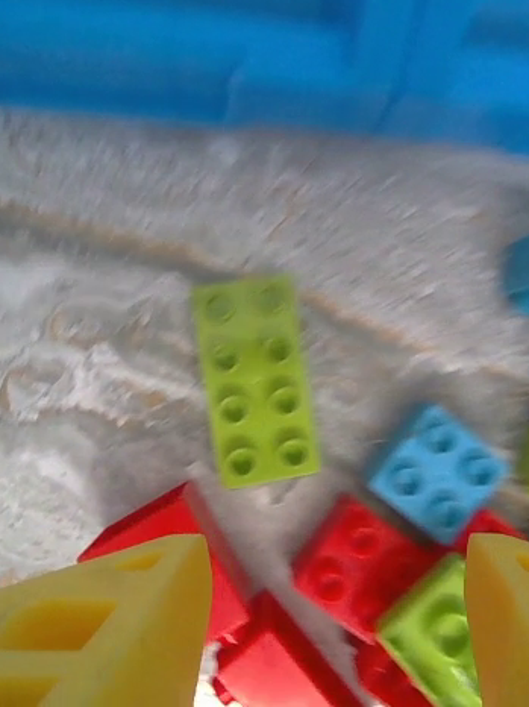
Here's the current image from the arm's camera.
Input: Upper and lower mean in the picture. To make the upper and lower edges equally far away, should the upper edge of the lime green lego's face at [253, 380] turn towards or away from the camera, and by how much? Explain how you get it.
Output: Normal (right, down, forward): x=0.06, y=-0.06, z=-1.00
Result: Turn it towards the camera by 1°
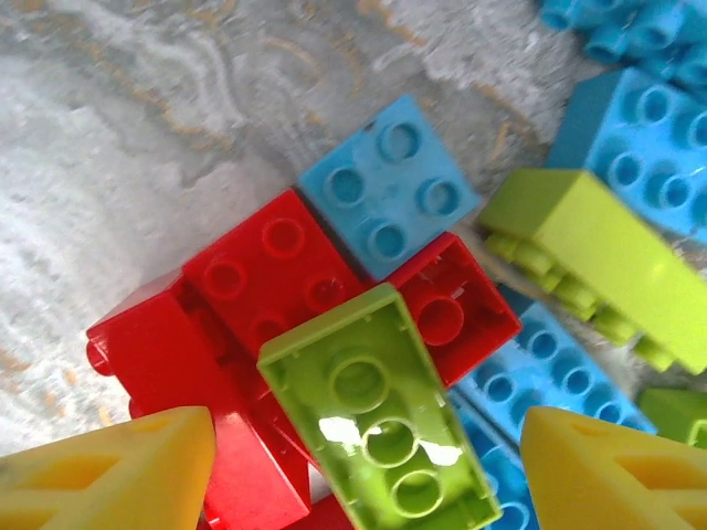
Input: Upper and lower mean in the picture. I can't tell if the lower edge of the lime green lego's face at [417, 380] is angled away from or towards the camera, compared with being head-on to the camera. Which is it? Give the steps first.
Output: Normal (right, down, forward): x=0.14, y=0.25, z=-0.96
Result: Away
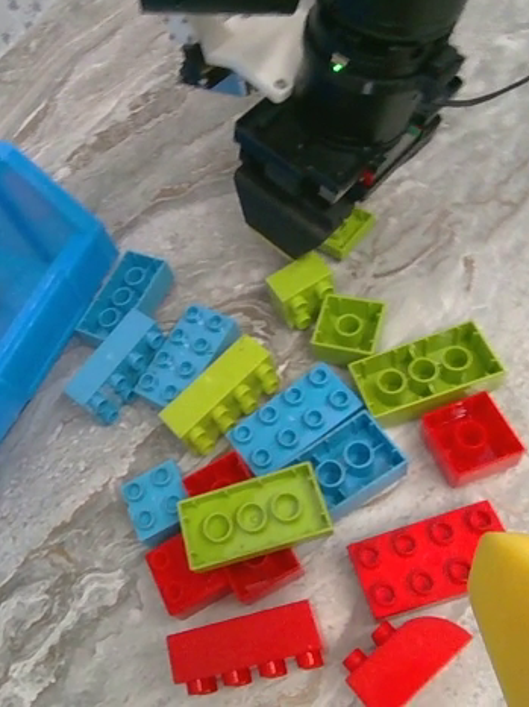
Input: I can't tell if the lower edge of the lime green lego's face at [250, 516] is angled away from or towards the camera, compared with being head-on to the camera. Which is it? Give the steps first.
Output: Normal (right, down, forward): x=-0.18, y=-0.48, z=-0.86
Result: Towards
